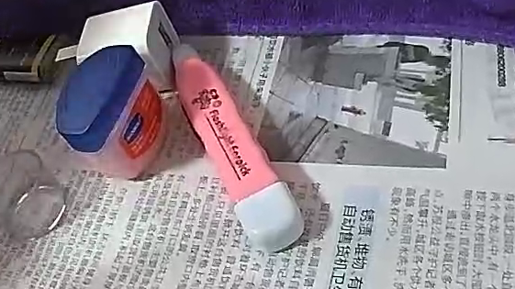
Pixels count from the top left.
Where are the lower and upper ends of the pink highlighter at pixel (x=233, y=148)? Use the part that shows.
(x=288, y=247) and (x=179, y=49)
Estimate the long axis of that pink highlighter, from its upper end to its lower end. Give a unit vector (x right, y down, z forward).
x=0.40, y=0.67, z=-0.62
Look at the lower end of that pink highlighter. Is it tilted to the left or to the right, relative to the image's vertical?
Right.
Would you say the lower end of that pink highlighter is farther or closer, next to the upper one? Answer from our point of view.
Closer.
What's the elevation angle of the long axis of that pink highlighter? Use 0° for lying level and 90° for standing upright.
1 deg.
